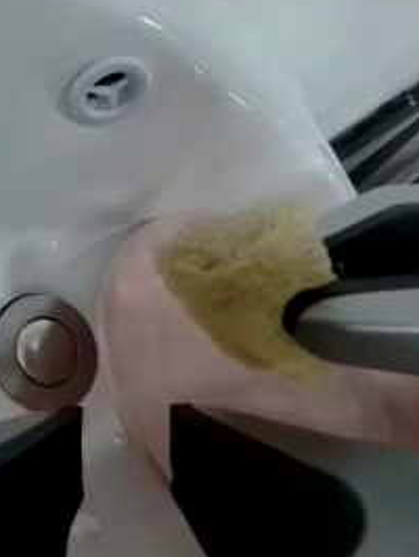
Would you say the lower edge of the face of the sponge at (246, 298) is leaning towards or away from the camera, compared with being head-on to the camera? Away
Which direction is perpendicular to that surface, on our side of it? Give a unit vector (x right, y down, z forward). (0.01, 0.54, -0.84)
